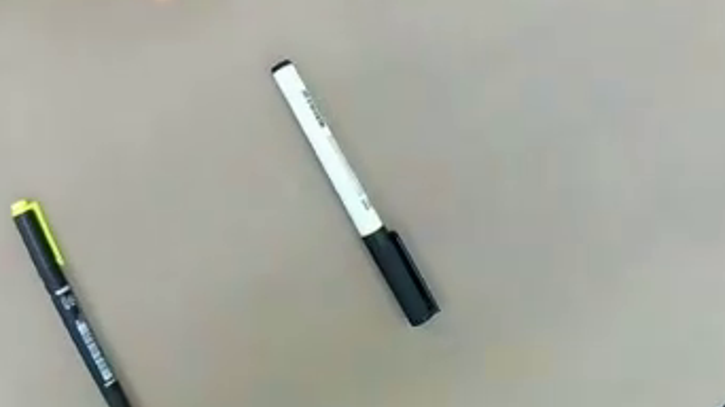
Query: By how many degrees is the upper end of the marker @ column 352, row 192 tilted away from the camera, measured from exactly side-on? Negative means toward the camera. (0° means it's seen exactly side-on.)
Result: -3
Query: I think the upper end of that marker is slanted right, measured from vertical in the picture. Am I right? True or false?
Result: false
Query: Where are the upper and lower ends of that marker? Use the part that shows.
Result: column 277, row 64 and column 426, row 321
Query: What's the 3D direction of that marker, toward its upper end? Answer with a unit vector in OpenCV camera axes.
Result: [-0.50, -0.86, -0.06]
